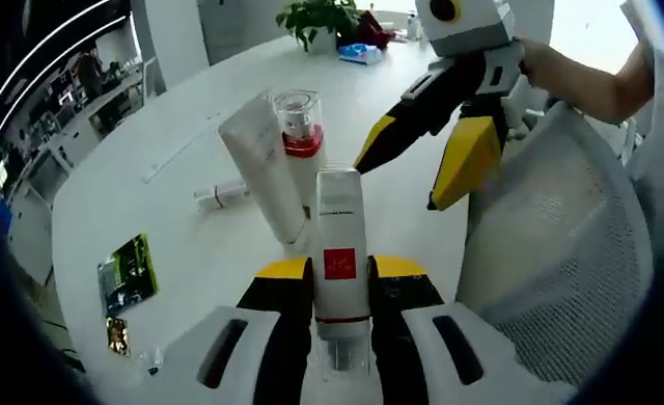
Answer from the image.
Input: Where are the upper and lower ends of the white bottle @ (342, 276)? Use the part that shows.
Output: (339, 169) and (344, 379)
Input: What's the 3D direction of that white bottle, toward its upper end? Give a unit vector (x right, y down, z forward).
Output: x=-0.02, y=-0.98, z=0.20
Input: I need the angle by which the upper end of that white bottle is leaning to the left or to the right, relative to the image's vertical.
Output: 2 deg to the left
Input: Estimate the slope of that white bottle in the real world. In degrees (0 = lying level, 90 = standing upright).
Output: 25 deg
